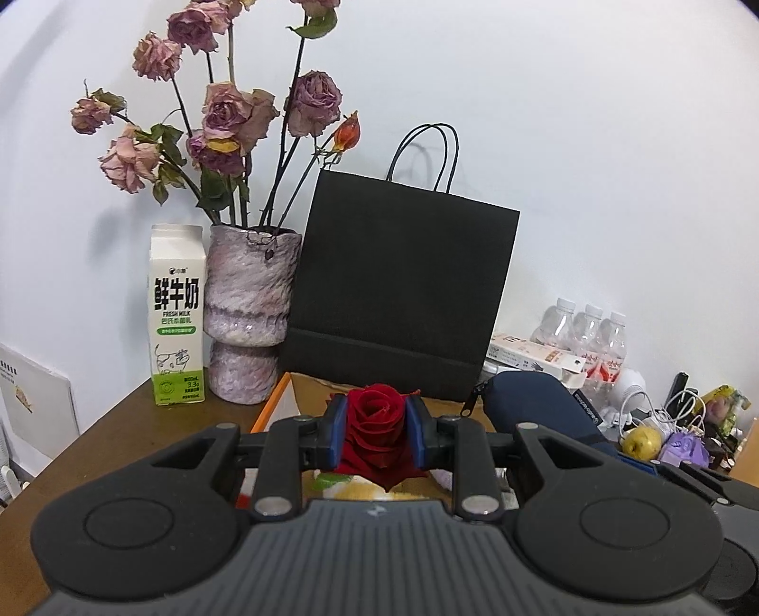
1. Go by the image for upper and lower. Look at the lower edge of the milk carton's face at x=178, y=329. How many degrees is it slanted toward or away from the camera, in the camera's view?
away from the camera by 19°
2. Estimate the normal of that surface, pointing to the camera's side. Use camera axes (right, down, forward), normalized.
[0.61, 0.27, -0.74]
